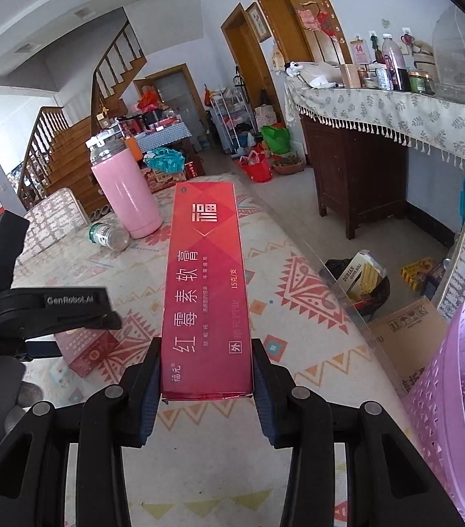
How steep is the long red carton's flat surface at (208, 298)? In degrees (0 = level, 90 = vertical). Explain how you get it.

Normal (right, down, forward): x=0.11, y=-0.57, z=-0.82
Up: x=-0.26, y=-0.76, z=-0.60
Result: 27°

